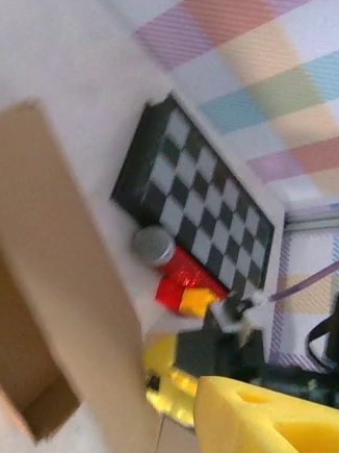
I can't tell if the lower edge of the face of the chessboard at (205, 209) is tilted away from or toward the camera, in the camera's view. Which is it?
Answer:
toward
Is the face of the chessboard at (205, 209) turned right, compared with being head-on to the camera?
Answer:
yes
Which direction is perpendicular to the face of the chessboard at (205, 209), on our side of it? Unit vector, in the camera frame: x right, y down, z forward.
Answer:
x=0.80, y=-0.10, z=-0.59
